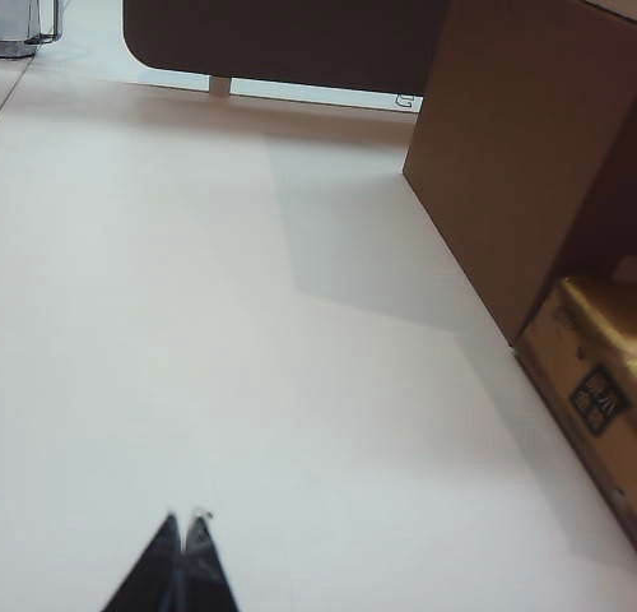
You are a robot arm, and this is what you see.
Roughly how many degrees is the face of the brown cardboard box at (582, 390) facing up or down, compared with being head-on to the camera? Up by 6°.
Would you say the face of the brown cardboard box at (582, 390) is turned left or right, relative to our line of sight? Left.
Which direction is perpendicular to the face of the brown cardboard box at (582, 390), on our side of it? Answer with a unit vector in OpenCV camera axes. [-0.96, -0.11, -0.27]
